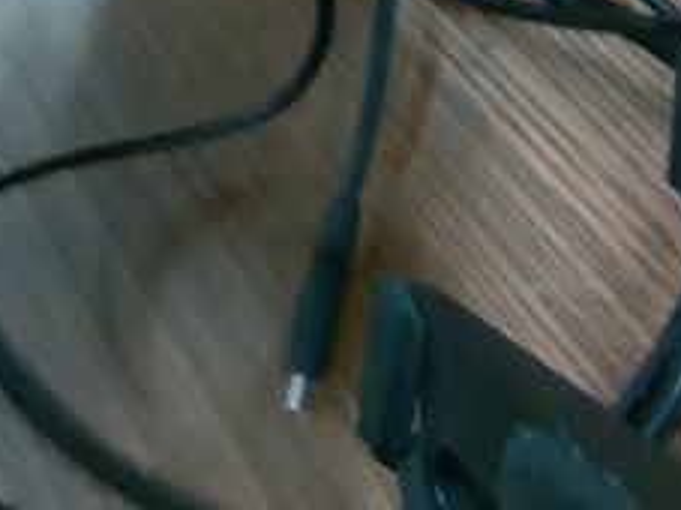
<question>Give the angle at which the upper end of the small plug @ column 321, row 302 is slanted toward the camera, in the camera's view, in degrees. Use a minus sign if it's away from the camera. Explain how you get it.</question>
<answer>Ends: upper column 349, row 198; lower column 292, row 410
Axis, lower to upper (right, down, forward): (0.29, -0.95, 0.08)
Result: -2</answer>
